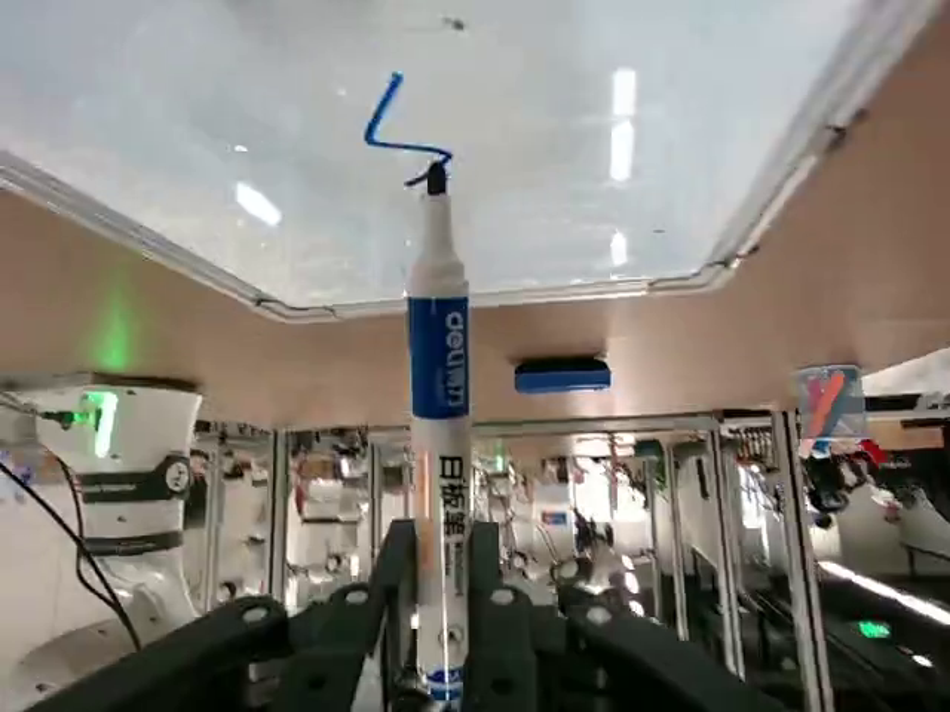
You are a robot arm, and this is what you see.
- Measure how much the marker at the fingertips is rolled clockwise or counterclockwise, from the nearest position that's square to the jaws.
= 0 degrees
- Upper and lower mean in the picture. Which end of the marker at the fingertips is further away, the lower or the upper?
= the lower end
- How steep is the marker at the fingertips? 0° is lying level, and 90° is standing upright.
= 70 degrees
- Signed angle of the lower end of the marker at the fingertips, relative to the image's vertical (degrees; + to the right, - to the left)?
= 1
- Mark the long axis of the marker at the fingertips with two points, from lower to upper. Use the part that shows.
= <447, 705> and <436, 163>
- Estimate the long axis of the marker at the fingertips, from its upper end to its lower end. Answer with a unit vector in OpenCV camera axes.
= x=0.01, y=0.99, z=0.16
